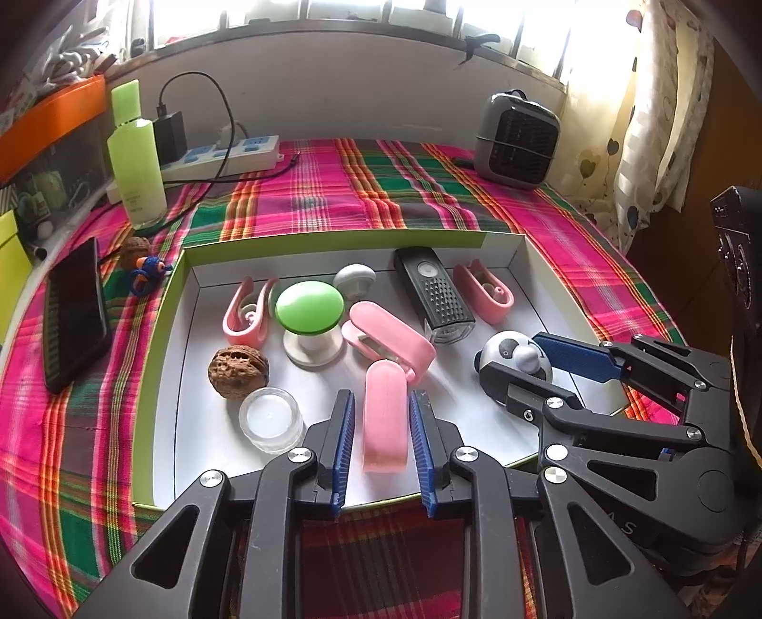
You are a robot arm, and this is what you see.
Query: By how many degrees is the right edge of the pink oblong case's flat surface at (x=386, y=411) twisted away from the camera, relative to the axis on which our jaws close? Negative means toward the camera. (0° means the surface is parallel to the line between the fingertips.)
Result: 4
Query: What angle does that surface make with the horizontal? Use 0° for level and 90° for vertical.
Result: 6°
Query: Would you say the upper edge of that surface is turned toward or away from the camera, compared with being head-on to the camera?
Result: away
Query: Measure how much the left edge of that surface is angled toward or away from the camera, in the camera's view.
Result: toward by 6°
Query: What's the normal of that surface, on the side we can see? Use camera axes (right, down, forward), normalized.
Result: x=0.09, y=-0.58, z=-0.81
